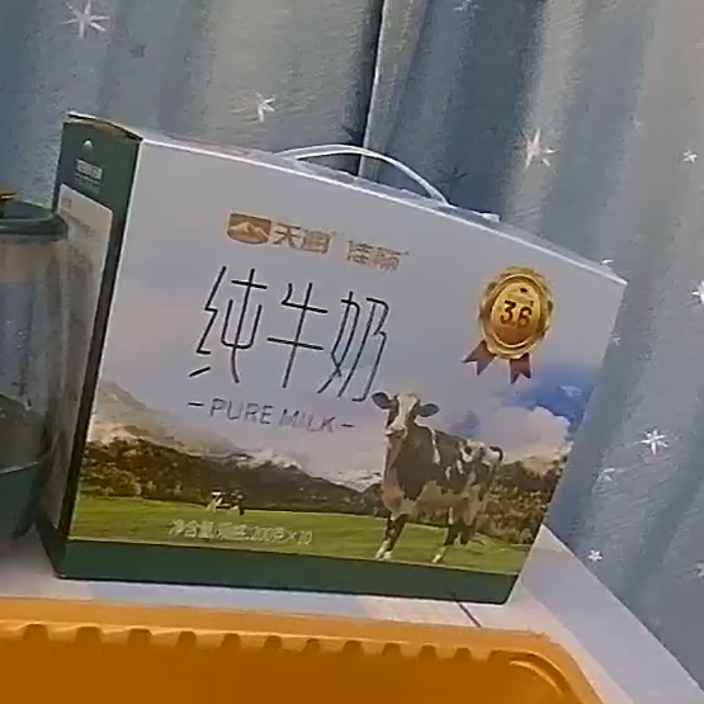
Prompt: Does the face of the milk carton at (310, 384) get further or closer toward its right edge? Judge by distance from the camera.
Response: Further.

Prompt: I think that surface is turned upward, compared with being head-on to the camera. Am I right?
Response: Nope.

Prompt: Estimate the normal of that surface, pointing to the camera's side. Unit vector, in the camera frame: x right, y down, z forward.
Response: [0.47, 0.30, -0.83]

